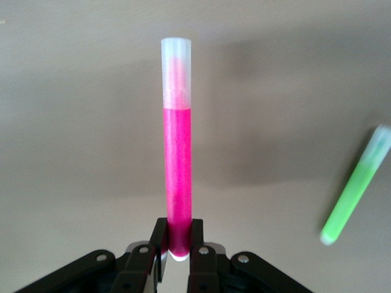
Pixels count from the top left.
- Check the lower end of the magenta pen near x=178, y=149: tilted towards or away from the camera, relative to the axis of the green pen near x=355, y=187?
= towards
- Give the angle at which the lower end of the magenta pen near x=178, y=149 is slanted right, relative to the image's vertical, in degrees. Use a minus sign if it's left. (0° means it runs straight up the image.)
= 1
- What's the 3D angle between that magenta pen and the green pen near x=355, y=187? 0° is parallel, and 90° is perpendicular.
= 14°
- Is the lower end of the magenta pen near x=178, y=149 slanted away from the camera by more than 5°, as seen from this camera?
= yes
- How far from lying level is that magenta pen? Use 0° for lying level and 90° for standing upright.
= 12°
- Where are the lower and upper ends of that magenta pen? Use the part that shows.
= x=180, y=261 and x=176, y=38
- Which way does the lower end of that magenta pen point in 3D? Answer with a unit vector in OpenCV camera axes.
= (0.00, 0.97, 0.24)
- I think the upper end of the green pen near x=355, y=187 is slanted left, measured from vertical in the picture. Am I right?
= no
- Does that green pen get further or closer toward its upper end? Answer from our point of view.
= closer
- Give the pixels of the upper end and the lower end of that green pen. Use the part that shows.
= x=387, y=125 and x=324, y=244
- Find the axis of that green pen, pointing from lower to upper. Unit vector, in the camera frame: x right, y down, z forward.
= (0.12, -0.88, -0.45)
